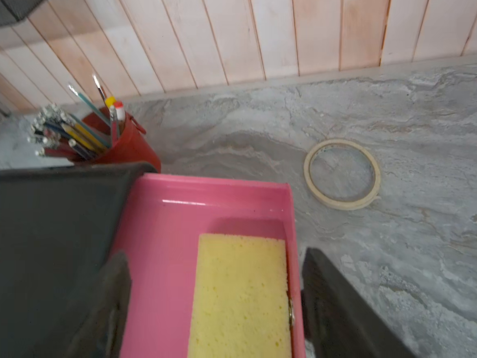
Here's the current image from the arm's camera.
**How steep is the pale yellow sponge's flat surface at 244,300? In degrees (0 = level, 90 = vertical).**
10 degrees.

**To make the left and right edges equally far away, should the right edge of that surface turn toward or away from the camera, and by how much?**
Turn it away from the camera by 3 degrees.

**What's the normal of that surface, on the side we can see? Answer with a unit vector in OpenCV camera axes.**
[-0.07, -0.46, -0.89]

